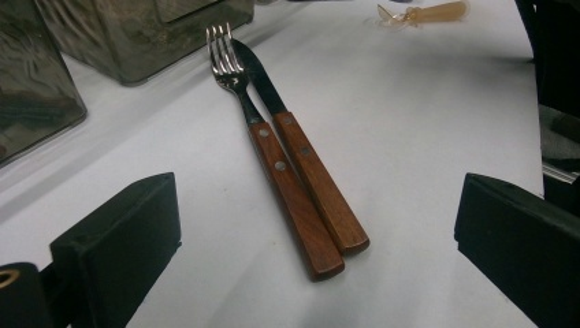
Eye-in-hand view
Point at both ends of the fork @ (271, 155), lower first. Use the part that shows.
(332, 276) and (208, 27)
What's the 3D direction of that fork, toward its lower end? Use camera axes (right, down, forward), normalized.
[0.38, 0.70, -0.60]
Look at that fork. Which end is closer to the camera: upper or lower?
the lower end
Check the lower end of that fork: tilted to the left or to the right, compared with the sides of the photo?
right
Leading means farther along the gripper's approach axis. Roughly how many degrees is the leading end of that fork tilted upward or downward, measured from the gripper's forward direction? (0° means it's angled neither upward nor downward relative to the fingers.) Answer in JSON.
{"direction": "up", "degrees": 32}
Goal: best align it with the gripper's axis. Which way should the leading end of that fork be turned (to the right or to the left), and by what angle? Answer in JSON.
{"turn": "right", "degrees": 26}
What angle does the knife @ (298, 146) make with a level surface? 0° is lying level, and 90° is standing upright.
3 deg
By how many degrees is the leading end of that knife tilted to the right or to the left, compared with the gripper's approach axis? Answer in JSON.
{"direction": "left", "degrees": 24}
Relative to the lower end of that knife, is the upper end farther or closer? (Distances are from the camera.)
farther
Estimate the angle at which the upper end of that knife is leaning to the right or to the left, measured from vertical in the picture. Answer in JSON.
{"direction": "left", "degrees": 29}
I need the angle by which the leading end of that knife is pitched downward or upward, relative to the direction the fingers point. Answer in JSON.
{"direction": "up", "degrees": 32}
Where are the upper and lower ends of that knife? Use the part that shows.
(237, 37) and (357, 253)
